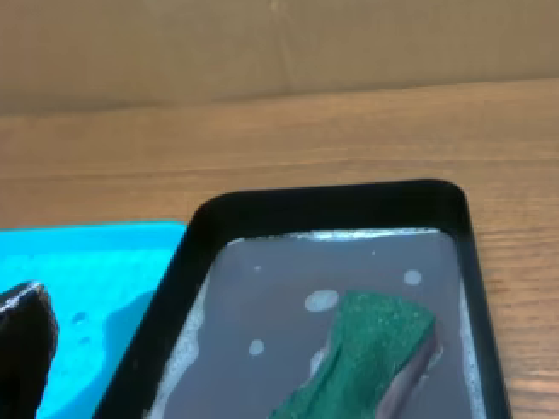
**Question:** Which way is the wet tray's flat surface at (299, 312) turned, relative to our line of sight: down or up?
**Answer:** up

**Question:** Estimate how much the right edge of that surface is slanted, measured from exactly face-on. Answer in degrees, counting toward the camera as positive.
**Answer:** 14

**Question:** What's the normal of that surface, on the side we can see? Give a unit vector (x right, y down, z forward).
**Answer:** [-0.18, -0.81, -0.56]

